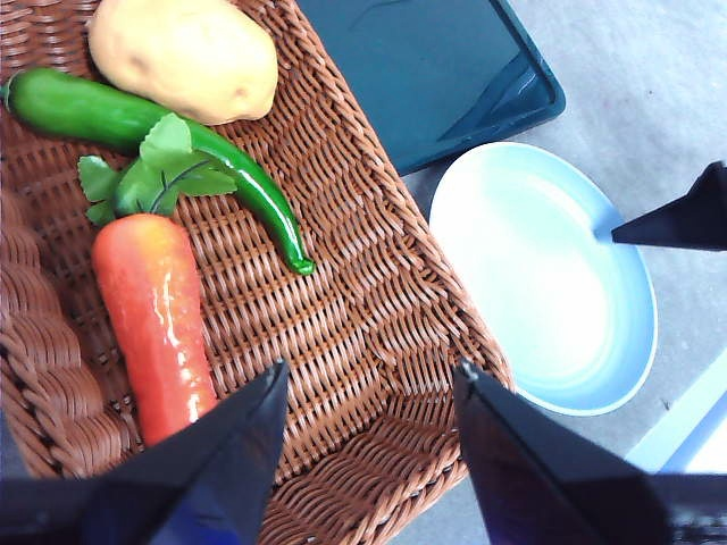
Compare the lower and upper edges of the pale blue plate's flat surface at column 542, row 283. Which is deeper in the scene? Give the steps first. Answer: Normal (right, down, forward): (0.39, -0.33, -0.86)
Result: the upper edge
